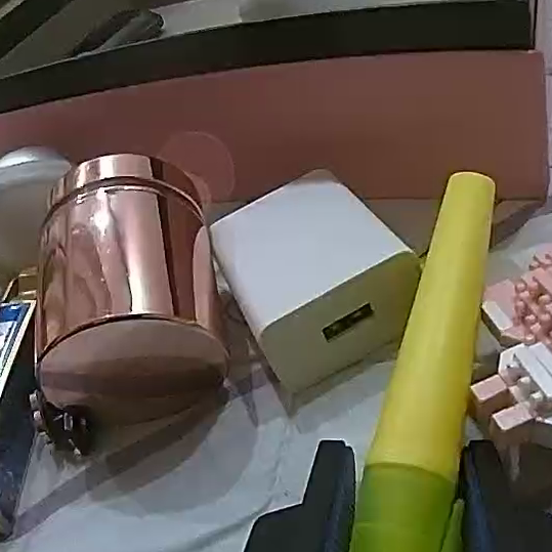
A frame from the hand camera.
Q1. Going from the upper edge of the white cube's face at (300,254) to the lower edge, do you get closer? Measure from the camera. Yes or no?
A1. yes

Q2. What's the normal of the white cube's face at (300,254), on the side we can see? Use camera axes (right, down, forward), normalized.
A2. x=-0.32, y=-0.74, z=-0.60

